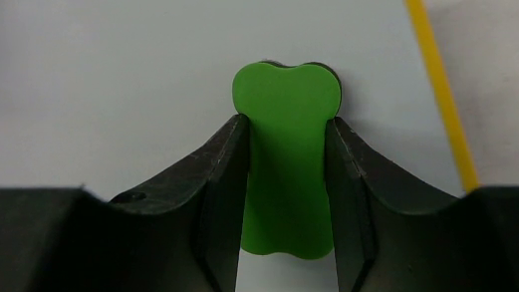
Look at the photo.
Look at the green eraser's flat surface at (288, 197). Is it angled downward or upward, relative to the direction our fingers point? Upward
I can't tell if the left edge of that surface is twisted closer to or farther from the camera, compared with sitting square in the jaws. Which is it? Farther from the camera
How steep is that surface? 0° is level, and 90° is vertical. 36°
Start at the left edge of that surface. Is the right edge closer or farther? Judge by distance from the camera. Closer
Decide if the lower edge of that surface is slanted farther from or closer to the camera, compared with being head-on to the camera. Farther from the camera
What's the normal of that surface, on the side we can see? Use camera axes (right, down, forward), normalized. [-0.22, 0.27, -0.94]
